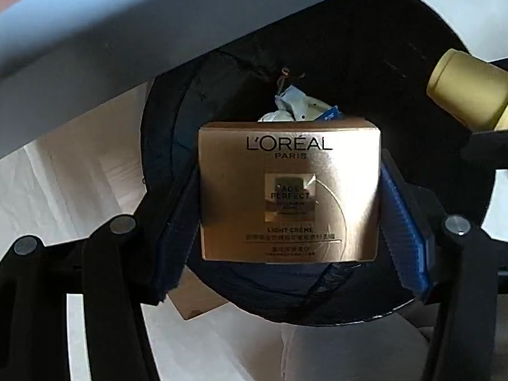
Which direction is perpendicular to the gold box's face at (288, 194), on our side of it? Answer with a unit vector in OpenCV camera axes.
(-0.10, 0.13, -0.99)

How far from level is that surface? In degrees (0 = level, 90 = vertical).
8°

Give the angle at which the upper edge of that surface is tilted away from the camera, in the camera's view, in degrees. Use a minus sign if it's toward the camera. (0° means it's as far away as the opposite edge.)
-8

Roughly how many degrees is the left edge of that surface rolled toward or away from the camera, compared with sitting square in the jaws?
1° away

